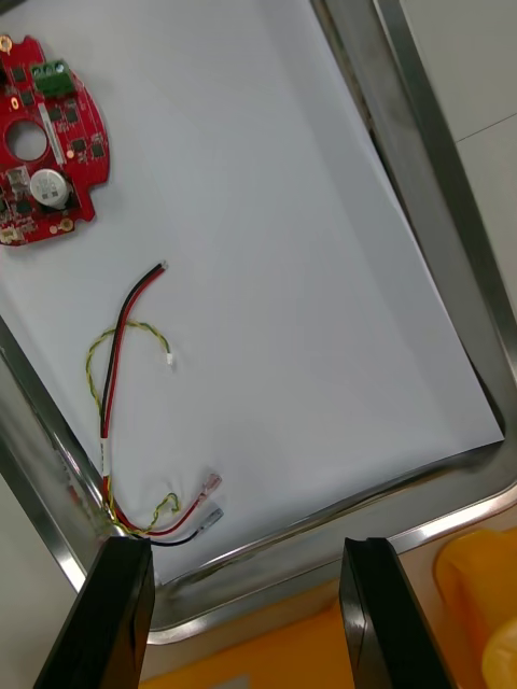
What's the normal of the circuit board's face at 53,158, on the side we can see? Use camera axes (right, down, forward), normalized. x=0.17, y=0.16, z=-0.97
